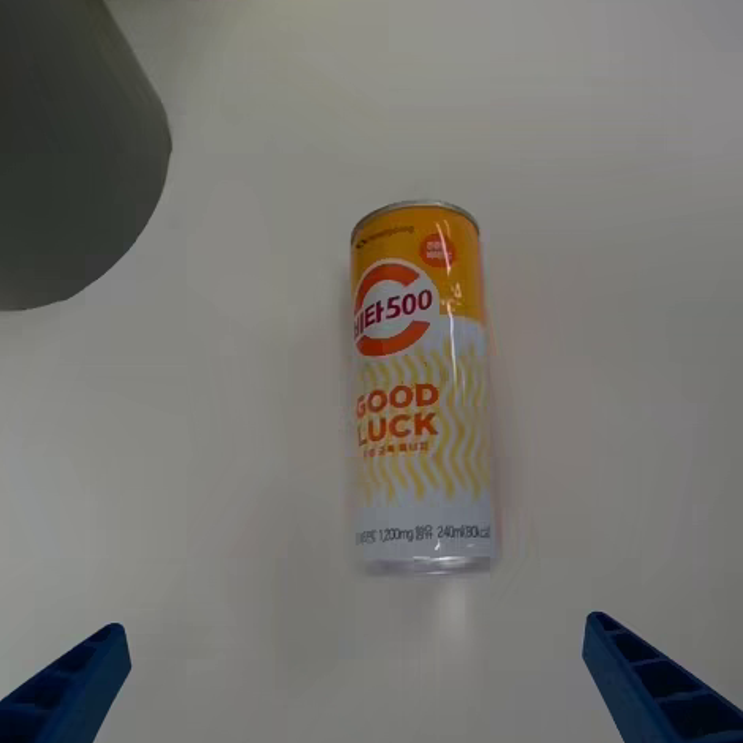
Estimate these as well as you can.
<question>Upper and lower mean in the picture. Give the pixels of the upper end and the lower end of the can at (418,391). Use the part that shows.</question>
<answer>(415,201) and (421,571)</answer>
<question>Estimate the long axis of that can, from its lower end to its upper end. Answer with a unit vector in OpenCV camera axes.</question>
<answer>(0.00, -0.94, 0.35)</answer>
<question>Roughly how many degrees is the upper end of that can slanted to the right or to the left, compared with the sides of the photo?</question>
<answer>To the left by 1°</answer>
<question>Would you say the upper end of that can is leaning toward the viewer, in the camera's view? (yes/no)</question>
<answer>No</answer>
